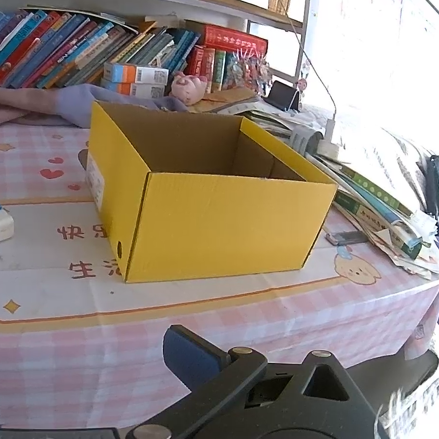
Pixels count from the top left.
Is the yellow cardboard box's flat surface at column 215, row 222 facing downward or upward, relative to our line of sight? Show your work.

Normal (right, down, forward): [0.46, 0.55, -0.70]
Result: Downward.

